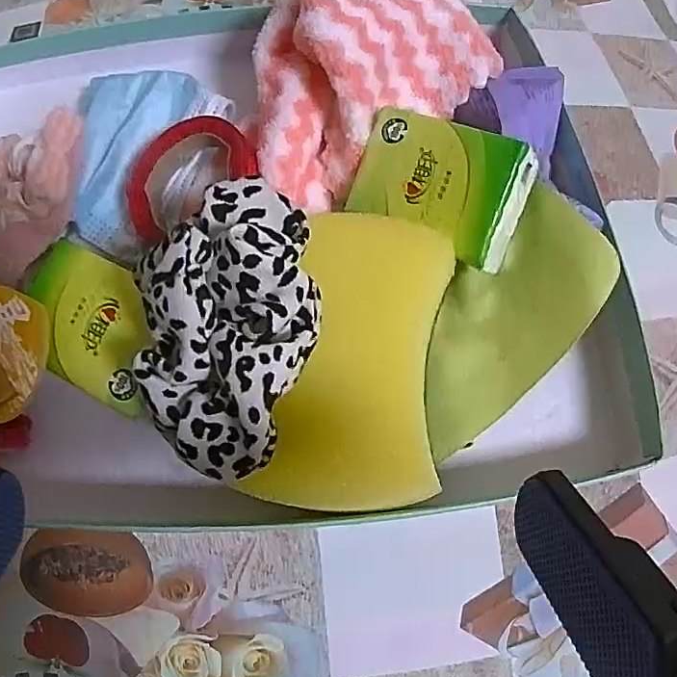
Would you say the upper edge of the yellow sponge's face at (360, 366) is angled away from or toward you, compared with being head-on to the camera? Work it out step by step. Normal (right, down, forward): x=-0.01, y=-0.26, z=-0.97
Result: away from me
